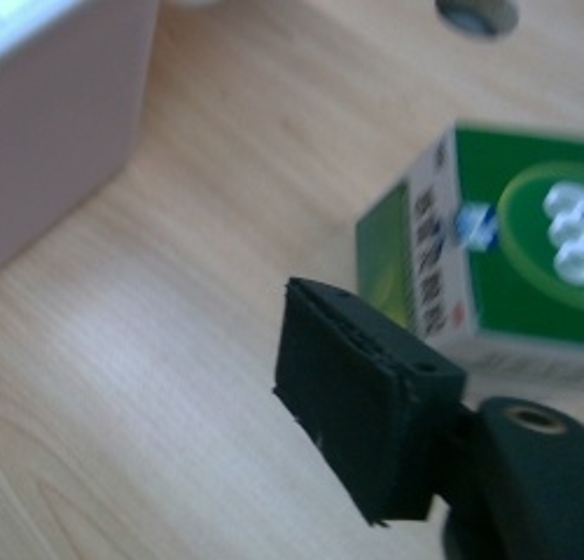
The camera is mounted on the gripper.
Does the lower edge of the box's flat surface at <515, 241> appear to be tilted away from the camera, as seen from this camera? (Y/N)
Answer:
N
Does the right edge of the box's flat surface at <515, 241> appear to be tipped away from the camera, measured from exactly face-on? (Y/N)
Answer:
Y
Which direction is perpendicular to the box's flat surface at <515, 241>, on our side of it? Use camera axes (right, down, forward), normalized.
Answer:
[0.33, -0.38, -0.87]
